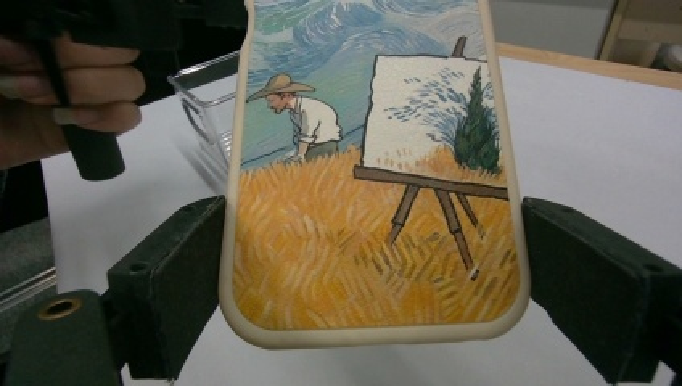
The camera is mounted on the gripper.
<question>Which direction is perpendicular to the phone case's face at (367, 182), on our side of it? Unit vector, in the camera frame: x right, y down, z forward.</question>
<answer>[-0.02, -0.23, -0.97]</answer>
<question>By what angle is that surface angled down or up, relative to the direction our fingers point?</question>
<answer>Up by 31°</answer>
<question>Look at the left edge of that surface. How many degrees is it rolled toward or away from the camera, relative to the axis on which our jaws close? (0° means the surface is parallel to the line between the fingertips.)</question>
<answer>Away by 2°</answer>
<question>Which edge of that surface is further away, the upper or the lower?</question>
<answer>Upper</answer>
